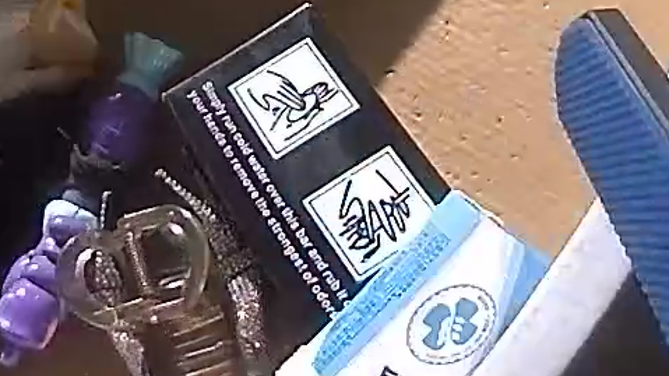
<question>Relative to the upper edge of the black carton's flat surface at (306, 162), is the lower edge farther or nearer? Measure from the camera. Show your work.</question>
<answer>Normal (right, down, forward): x=-0.17, y=-0.29, z=-0.94
Result: nearer</answer>
